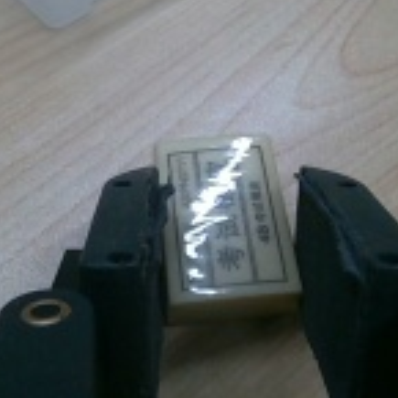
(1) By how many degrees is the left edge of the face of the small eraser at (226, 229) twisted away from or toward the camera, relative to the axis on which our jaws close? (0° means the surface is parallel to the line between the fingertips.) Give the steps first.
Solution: Normal (right, down, forward): (0.05, -0.49, -0.87)
Line between the fingertips: (1.00, 0.00, 0.05)
Result: 0 degrees.
